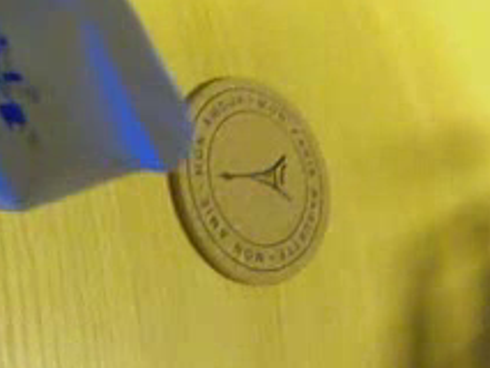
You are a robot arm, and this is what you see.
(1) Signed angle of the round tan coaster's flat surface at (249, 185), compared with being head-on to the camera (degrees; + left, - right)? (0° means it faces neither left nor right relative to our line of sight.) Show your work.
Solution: Normal (right, down, forward): (0.69, -0.23, -0.69)
Result: -45
